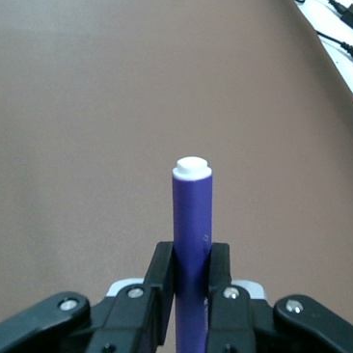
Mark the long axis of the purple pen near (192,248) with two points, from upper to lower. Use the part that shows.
(195,157) and (188,352)

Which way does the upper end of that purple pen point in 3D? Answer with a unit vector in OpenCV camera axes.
x=0.02, y=-0.96, z=-0.28

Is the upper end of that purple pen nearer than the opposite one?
yes

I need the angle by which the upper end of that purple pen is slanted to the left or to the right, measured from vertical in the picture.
to the right by 2°

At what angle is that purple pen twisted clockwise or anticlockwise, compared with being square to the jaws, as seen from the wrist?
clockwise by 4°

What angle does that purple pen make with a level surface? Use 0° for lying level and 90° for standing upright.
44°

